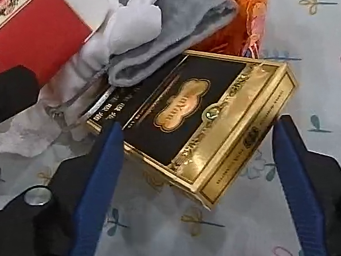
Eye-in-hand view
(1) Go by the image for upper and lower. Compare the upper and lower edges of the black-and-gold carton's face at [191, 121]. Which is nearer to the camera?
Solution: lower
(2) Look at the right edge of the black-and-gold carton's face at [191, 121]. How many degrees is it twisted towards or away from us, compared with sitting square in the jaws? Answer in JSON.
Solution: {"direction": "towards", "degrees": 29}
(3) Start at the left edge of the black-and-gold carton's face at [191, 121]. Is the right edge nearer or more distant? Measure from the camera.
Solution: nearer
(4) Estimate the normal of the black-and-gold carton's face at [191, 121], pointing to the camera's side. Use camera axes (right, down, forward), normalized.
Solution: x=-0.53, y=-0.57, z=-0.63
